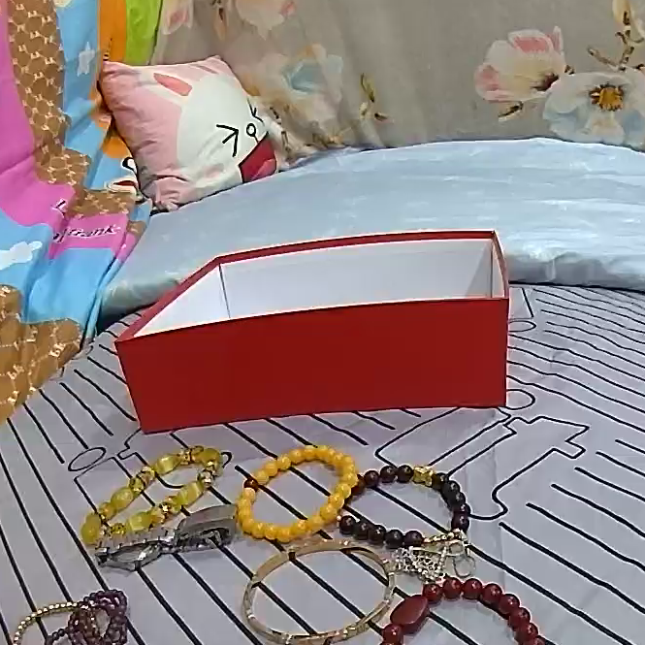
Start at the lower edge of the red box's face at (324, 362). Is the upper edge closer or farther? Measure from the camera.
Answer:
closer
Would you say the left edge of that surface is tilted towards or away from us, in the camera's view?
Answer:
away from us
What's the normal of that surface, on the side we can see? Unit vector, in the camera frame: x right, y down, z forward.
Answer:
x=-0.19, y=0.38, z=-0.91
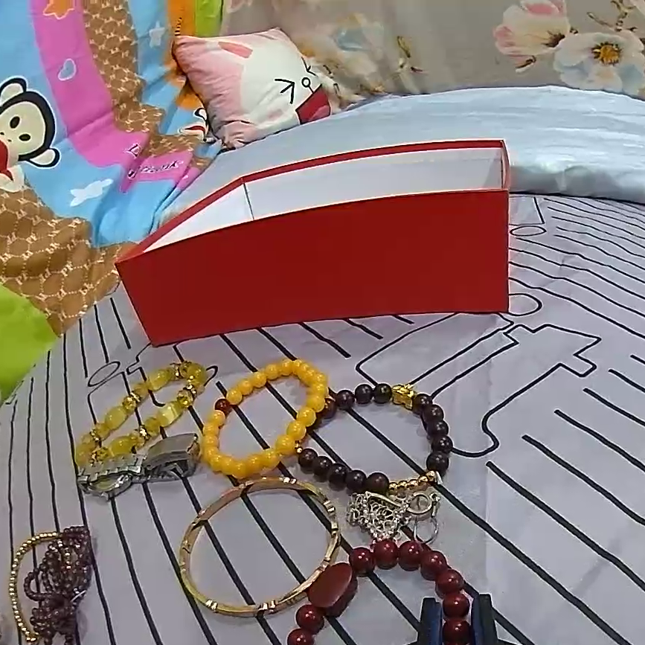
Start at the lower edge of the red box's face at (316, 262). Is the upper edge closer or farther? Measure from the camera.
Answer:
closer
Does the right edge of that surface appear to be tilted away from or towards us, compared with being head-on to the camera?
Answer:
towards us
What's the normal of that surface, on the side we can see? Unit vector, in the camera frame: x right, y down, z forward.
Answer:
x=-0.27, y=0.55, z=-0.79
